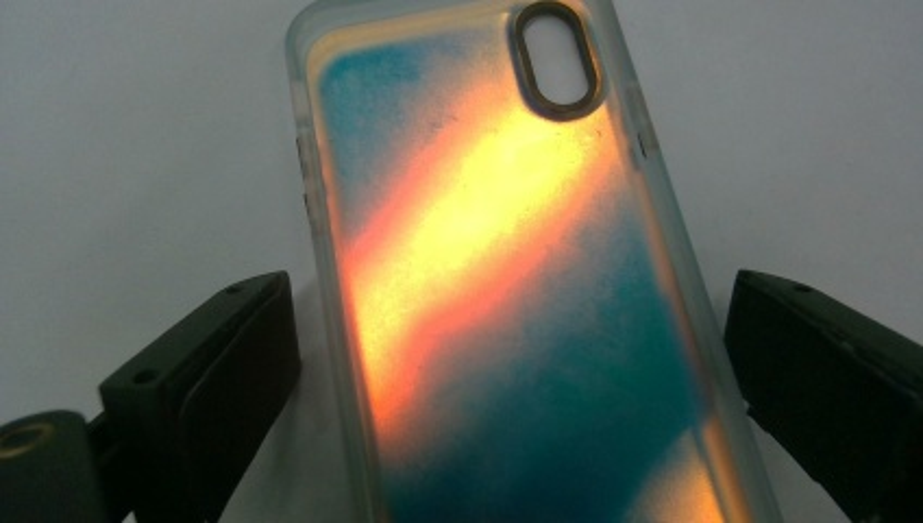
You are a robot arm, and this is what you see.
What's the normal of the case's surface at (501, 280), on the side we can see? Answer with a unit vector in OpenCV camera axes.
x=0.00, y=-0.22, z=-0.98
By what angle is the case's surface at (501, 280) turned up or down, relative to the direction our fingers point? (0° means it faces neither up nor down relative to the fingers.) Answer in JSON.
{"direction": "up", "degrees": 30}
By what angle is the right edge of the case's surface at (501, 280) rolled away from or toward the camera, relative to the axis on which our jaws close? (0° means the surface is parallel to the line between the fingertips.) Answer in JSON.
{"direction": "none", "degrees": 0}
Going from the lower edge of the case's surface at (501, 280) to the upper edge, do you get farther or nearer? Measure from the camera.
farther
